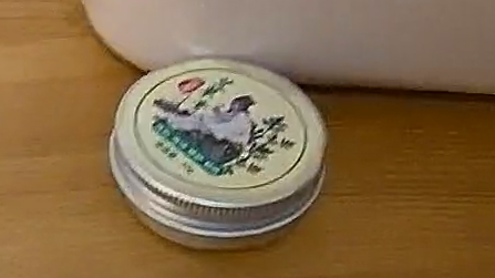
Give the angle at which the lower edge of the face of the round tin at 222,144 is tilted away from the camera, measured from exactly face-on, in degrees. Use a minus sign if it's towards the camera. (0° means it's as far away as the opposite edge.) -42
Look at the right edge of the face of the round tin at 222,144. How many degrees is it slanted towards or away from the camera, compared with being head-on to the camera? 8° away
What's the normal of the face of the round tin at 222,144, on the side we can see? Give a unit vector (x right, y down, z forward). x=0.12, y=-0.67, z=-0.74
